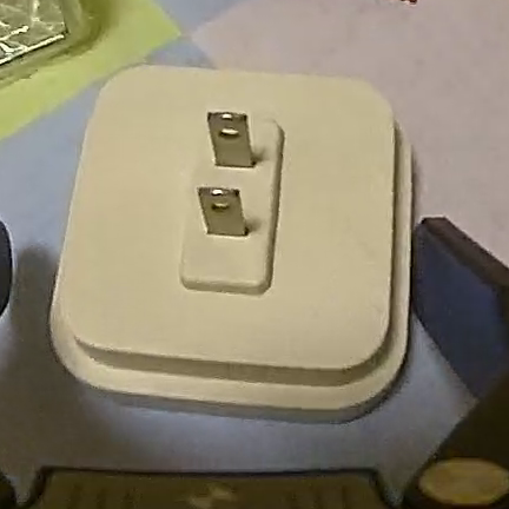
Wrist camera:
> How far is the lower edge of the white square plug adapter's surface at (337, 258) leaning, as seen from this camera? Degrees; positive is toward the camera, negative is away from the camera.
18
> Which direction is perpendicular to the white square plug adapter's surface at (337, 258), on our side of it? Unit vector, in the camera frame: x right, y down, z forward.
(0.06, -0.31, -0.95)
